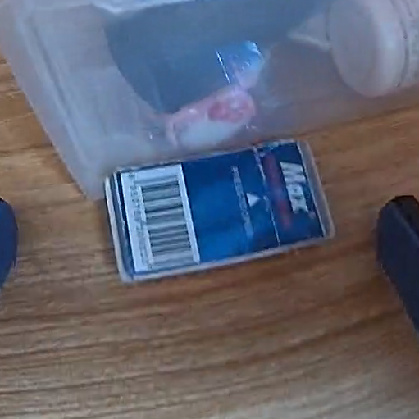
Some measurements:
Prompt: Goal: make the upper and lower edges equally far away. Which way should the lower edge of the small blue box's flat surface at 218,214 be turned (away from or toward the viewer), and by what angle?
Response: turn it away from the viewer by 15 deg

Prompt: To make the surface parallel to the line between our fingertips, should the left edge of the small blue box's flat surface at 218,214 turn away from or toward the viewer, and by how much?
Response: turn it away from the viewer by 1 deg

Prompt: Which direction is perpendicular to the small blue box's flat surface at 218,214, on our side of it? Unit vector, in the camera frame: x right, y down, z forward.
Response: [0.05, -0.27, -0.96]

